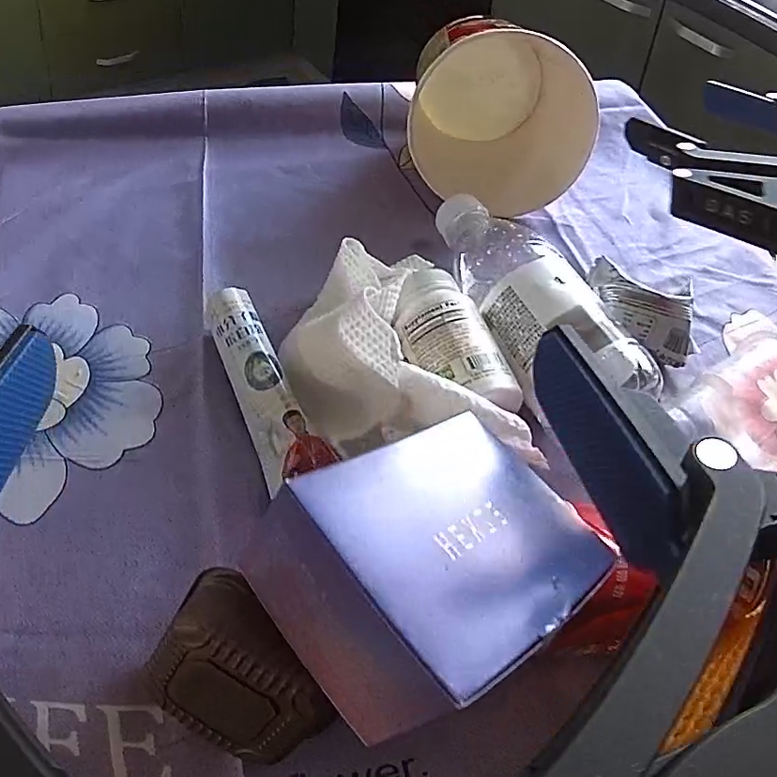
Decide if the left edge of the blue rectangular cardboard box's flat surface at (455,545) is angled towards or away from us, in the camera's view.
towards us

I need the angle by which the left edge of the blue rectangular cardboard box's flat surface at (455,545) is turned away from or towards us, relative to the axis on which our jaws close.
towards us by 15 degrees

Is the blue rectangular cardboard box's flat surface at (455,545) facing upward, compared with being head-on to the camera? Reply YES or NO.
YES

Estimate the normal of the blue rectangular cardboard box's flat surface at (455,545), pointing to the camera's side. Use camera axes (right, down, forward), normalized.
[0.36, -0.69, -0.63]

